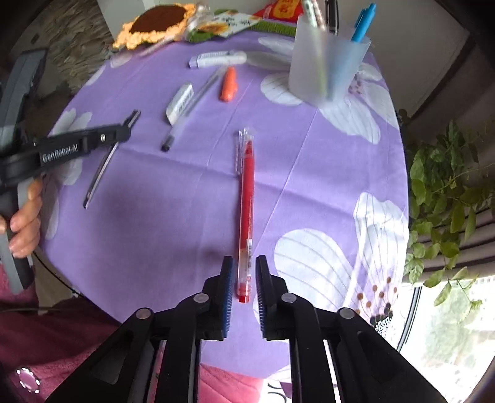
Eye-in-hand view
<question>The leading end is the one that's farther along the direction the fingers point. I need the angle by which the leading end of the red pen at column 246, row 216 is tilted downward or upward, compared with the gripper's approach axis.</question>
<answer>61° up</answer>
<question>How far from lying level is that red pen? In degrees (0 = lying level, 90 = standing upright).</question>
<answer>1°</answer>
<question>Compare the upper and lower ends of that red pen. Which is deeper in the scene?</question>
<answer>upper</answer>
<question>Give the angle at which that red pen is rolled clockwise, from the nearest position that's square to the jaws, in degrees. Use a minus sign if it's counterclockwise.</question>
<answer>2</answer>
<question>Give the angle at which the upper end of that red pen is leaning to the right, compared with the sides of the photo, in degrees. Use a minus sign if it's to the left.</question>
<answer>2</answer>
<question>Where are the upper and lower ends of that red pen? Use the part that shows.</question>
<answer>column 248, row 129 and column 243, row 303</answer>
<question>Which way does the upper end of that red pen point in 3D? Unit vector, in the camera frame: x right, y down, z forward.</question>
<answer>(0.03, -0.95, 0.30)</answer>
